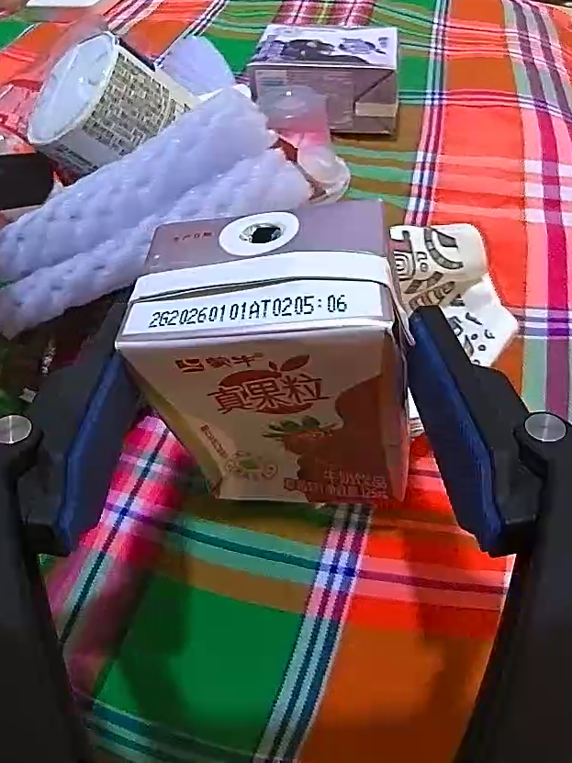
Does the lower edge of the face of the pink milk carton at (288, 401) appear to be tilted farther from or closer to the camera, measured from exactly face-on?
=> Farther
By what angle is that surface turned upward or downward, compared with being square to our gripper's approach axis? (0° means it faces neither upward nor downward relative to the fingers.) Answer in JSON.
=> {"direction": "down", "degrees": 19}
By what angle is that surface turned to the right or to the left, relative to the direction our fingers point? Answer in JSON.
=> {"direction": "left", "degrees": 6}
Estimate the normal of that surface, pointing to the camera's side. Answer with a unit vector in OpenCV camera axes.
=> (-0.07, 0.81, -0.59)
